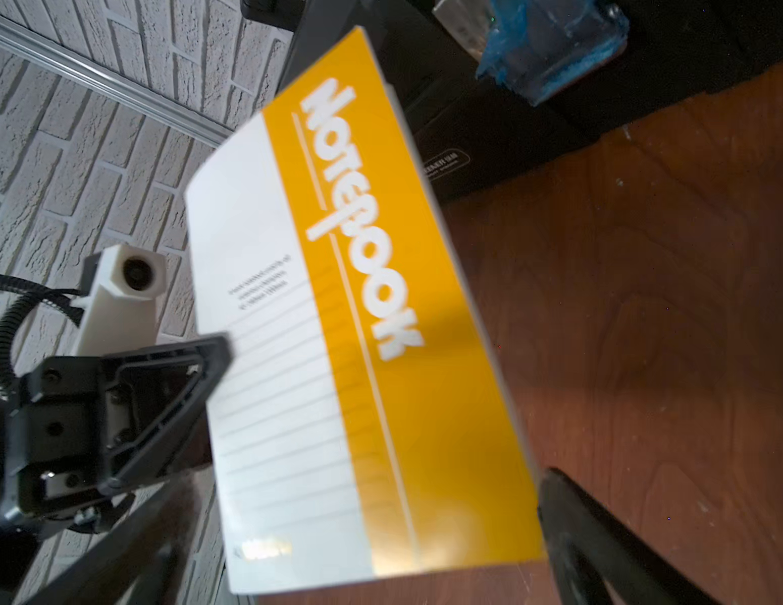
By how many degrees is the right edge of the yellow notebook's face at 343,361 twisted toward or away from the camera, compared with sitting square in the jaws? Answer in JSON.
{"direction": "toward", "degrees": 30}
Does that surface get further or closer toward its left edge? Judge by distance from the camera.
Further.
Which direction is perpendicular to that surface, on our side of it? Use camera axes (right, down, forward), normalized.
(-0.45, -0.11, -0.89)
